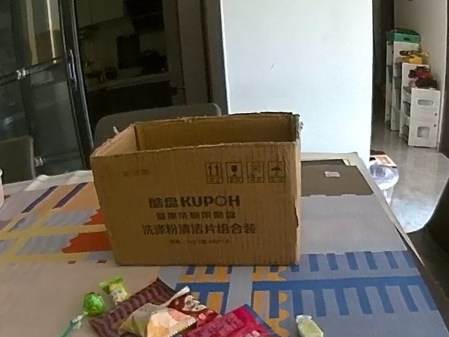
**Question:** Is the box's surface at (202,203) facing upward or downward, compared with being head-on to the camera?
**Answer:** down

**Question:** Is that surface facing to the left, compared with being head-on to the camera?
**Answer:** yes

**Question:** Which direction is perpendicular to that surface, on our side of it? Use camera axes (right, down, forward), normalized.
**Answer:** x=-0.17, y=0.37, z=-0.91

